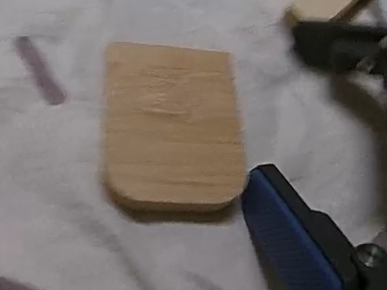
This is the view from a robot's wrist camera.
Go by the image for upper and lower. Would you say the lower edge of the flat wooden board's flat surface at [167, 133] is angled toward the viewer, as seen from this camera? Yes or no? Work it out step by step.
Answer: Normal (right, down, forward): [0.24, -0.48, -0.84]
Result: yes
